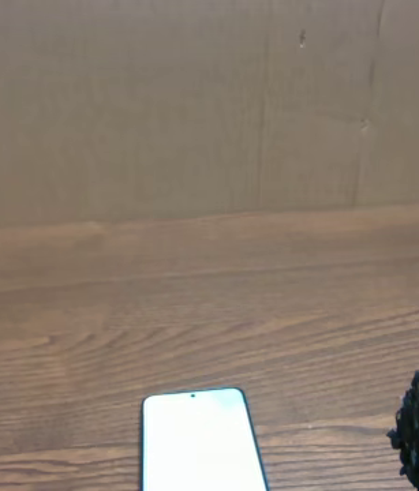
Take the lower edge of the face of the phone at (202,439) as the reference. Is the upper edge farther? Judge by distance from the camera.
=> Yes
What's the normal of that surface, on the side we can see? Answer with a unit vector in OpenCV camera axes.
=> [-0.06, -0.89, -0.46]
